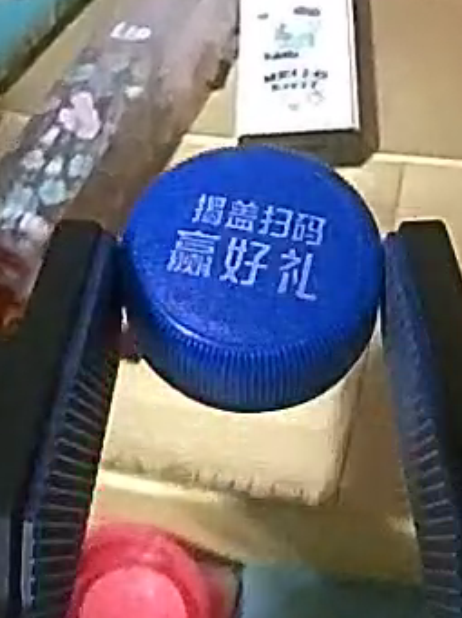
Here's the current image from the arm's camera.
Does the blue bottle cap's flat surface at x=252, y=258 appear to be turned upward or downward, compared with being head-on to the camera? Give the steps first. Normal (right, down, forward): (0.00, -0.50, -0.87)
Result: Upward.
